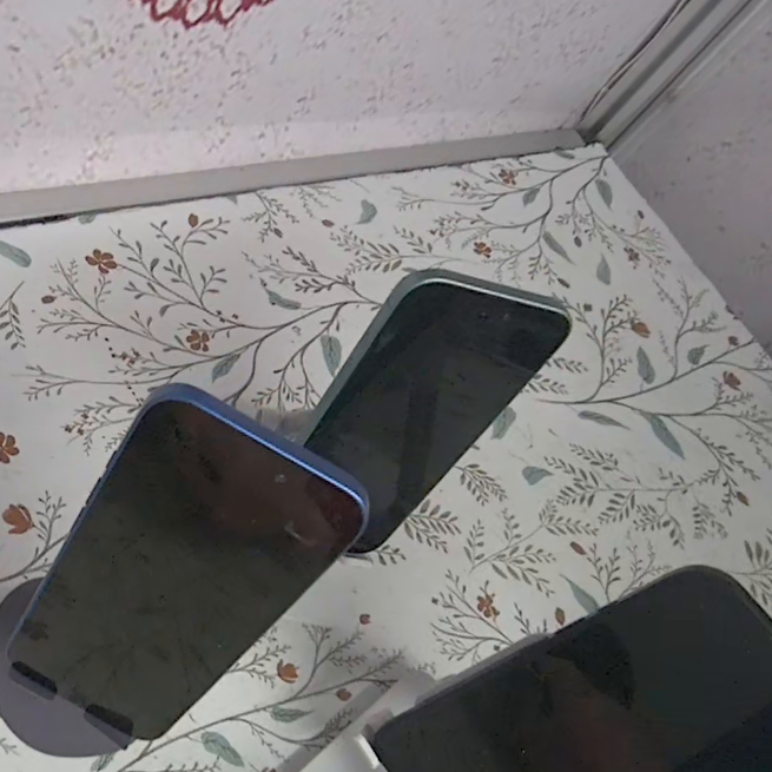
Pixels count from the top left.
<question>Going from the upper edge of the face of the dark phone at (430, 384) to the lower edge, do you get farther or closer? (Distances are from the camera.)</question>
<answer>Farther.</answer>
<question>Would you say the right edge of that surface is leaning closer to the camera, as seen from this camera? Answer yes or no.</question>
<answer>No.</answer>
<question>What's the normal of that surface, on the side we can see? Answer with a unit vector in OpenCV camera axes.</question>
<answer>[0.24, 0.66, -0.71]</answer>
